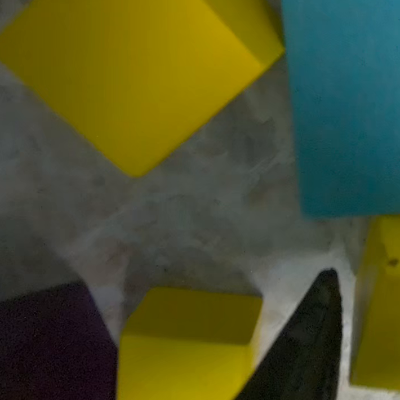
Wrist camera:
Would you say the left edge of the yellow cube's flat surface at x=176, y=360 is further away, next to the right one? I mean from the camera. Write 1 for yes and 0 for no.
1
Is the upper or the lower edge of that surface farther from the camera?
Lower
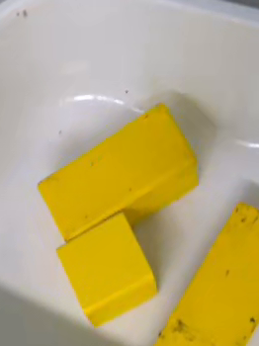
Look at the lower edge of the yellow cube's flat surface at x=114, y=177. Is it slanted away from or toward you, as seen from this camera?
Toward
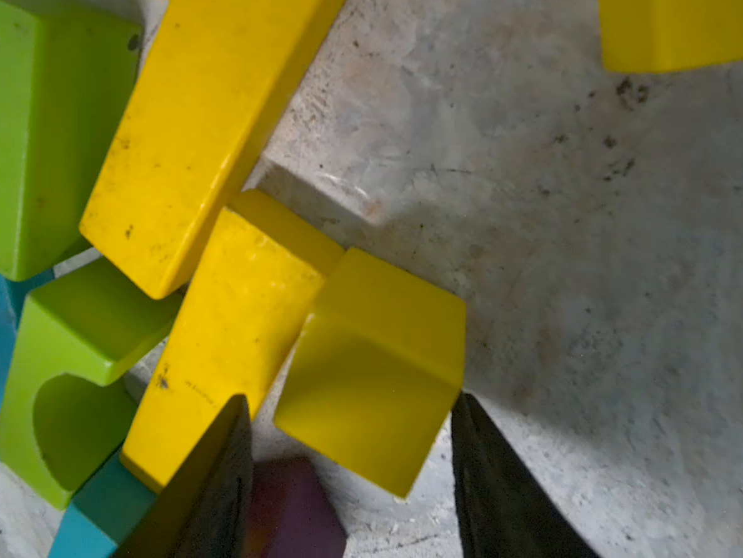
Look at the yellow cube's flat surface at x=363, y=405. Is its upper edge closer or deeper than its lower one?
Closer
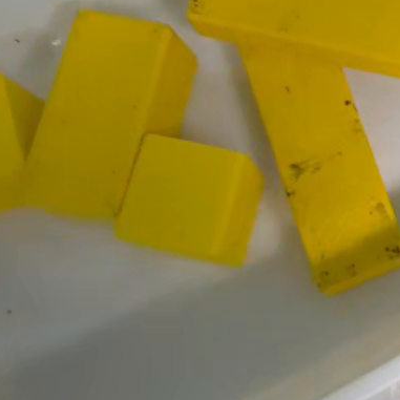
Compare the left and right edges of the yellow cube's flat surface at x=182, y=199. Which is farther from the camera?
Left
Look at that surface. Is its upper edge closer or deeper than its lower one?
Deeper
